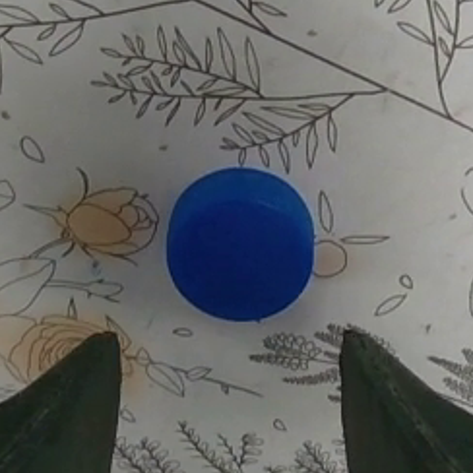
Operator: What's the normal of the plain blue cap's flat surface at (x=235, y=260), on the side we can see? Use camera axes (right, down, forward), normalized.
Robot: x=-0.03, y=0.45, z=-0.89
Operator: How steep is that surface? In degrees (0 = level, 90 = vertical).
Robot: 3°.
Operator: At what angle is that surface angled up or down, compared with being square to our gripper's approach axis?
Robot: Up by 22°.
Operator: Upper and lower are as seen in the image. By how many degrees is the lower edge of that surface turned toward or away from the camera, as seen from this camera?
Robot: Away from the camera by 29°.
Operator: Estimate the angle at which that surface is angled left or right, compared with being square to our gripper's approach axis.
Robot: Left by 1°.
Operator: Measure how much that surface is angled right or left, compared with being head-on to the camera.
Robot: Left by 2°.
